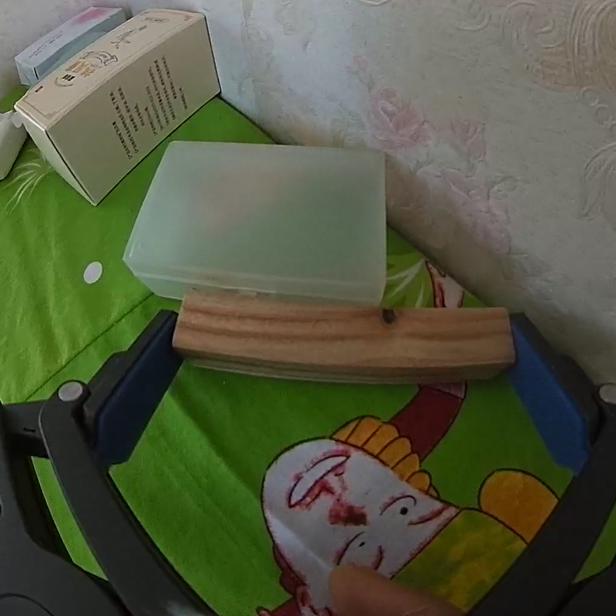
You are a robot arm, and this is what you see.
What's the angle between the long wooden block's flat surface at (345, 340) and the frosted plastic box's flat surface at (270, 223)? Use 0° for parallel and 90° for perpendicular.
1 deg
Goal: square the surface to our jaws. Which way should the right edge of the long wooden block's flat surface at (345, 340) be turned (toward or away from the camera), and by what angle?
Turn it toward the camera by 2 deg
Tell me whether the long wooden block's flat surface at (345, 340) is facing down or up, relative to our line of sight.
Up
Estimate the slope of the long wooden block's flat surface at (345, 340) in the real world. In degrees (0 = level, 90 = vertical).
1 deg
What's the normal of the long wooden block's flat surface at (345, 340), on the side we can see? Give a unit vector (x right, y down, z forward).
(-0.05, -0.36, -0.93)
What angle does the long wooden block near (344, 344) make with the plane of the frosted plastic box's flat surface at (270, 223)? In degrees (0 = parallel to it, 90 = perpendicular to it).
0 deg
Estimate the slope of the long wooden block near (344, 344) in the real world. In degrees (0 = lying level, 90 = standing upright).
1 deg
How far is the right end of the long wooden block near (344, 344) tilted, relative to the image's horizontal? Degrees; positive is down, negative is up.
3
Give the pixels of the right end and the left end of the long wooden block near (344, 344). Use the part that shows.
(514, 344) and (174, 324)
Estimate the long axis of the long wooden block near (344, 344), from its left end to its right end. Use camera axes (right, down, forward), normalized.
(0.99, 0.07, -0.08)
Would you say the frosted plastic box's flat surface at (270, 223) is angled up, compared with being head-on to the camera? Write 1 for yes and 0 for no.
1
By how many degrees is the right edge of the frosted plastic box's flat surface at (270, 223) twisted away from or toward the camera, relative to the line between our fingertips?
Away from the camera by 2 deg
